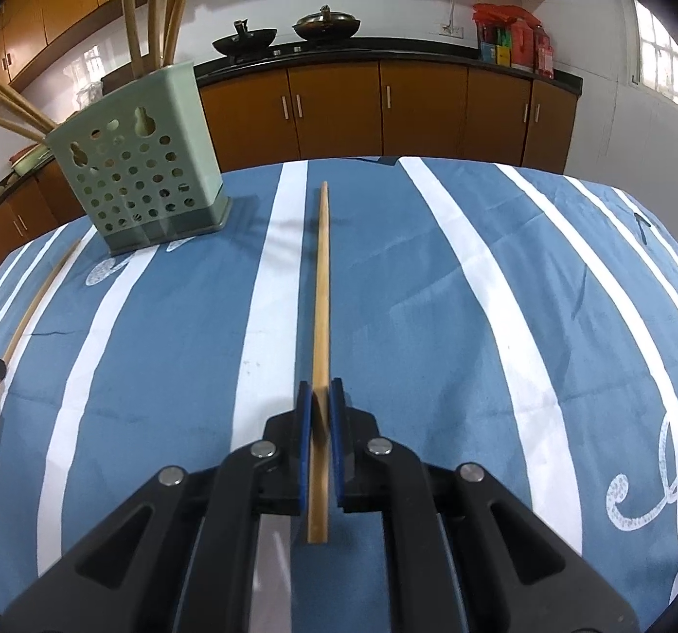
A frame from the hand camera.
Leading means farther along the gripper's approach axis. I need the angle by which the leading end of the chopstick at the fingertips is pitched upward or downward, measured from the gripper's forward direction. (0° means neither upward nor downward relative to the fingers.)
34 deg up.
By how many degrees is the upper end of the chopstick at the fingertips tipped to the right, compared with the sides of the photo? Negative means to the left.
1
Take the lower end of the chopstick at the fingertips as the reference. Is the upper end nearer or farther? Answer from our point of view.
Farther.
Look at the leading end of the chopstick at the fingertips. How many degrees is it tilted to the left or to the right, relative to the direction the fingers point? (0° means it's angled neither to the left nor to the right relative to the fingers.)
1 deg right.
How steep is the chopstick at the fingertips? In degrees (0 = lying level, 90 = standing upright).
2 deg.
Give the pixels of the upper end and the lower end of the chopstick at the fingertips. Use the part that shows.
(323, 181) and (318, 543)
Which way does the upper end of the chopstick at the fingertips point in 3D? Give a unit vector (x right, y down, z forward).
(-0.03, -0.75, 0.66)
